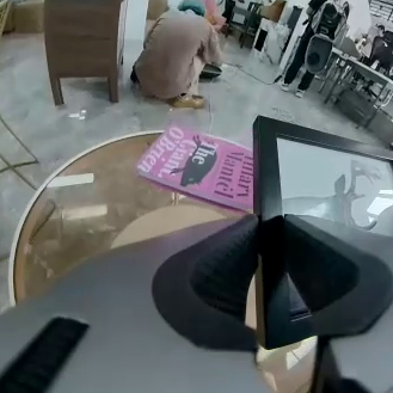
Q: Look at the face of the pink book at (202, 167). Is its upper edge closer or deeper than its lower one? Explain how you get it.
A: Normal (right, down, forward): (0.08, -0.51, -0.85)
Result: deeper
